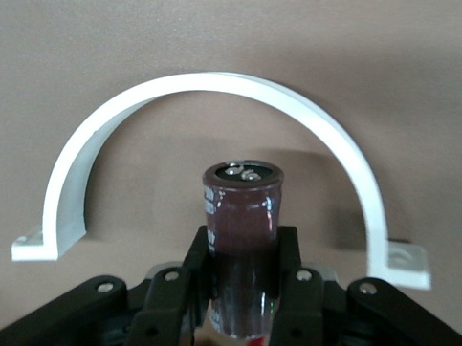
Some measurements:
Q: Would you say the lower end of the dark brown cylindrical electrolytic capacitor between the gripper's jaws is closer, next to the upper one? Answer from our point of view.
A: no
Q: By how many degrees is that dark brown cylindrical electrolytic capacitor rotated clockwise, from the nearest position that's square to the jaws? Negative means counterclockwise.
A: 2
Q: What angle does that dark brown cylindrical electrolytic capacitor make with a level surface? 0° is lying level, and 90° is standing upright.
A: 0 degrees
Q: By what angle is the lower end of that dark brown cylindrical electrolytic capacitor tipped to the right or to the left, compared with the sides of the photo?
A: 0 degrees
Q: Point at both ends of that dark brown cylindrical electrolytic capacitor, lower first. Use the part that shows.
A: column 246, row 338 and column 244, row 161
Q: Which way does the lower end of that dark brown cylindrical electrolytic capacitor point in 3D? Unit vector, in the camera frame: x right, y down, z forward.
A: (0.02, 0.94, 0.33)
